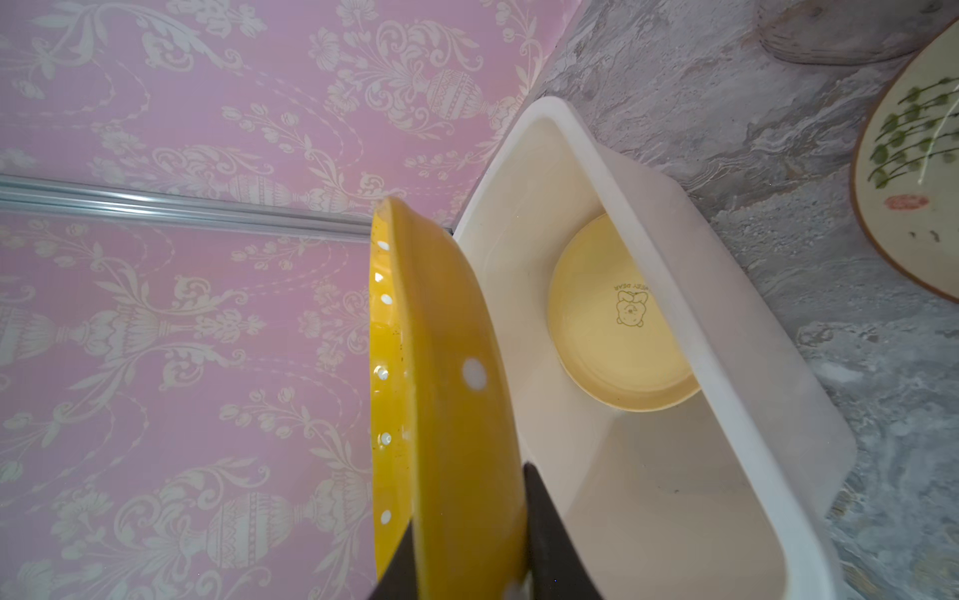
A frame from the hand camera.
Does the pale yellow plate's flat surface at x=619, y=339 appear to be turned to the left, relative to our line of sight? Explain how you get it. Normal (right, down, forward): [-0.76, -0.08, -0.64]
Result: yes
